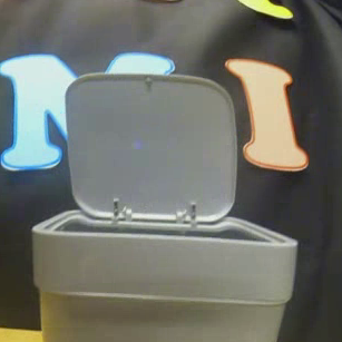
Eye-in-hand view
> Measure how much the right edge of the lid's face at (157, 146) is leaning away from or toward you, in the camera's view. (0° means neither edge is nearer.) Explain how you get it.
Normal (right, down, forward): x=0.16, y=0.02, z=-0.99
Result: 7 degrees away
